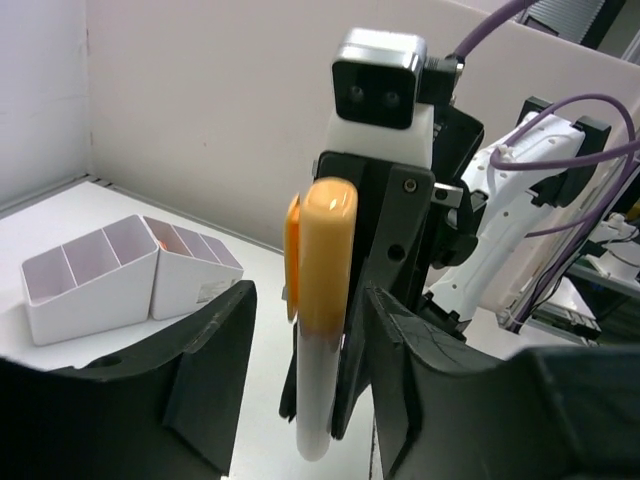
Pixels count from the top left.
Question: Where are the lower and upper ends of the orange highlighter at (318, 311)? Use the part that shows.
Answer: (315, 460) and (321, 176)

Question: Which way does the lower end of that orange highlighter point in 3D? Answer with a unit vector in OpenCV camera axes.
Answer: (-0.02, 0.85, 0.53)

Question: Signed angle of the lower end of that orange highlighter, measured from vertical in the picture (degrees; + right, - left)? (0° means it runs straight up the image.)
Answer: -1

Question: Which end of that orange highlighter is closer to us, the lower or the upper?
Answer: upper

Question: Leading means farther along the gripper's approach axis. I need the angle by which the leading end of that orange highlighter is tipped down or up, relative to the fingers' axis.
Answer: up by 72°

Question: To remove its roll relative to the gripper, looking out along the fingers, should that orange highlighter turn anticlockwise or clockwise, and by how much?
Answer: turn it anticlockwise by 2°

